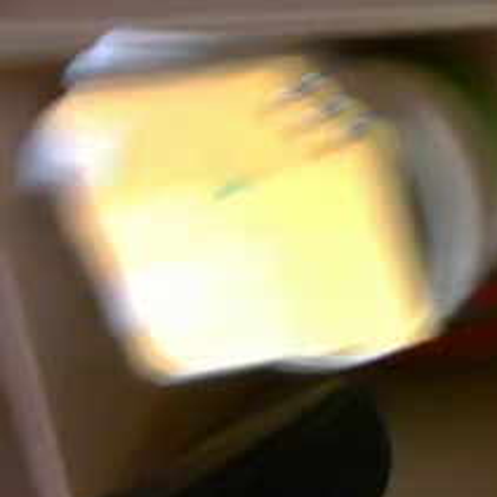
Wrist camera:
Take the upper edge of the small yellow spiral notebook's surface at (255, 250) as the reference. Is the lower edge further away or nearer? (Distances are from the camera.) Further away.
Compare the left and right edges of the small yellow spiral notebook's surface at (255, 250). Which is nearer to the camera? The right edge.
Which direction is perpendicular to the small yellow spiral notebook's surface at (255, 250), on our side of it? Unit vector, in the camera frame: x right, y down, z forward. [-0.54, 0.25, -0.80]
